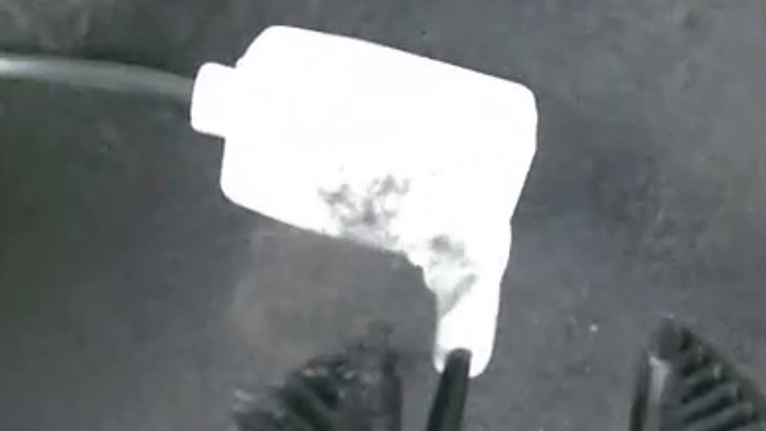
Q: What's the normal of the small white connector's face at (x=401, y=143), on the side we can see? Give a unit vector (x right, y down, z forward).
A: x=-0.15, y=0.17, z=-0.97
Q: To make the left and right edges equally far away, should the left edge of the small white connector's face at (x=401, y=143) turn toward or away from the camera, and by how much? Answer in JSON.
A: {"turn": "toward", "degrees": 7}
